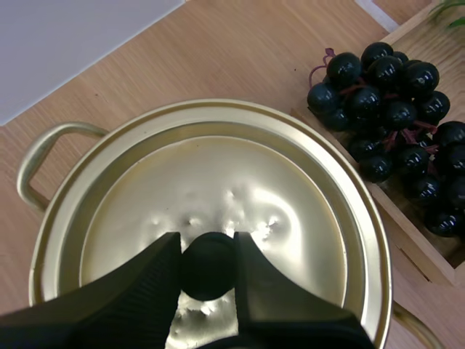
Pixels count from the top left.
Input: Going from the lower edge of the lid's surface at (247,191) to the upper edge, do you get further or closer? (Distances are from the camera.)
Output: Further
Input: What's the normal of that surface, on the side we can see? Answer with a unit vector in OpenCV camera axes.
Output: x=-0.02, y=-0.26, z=-0.97
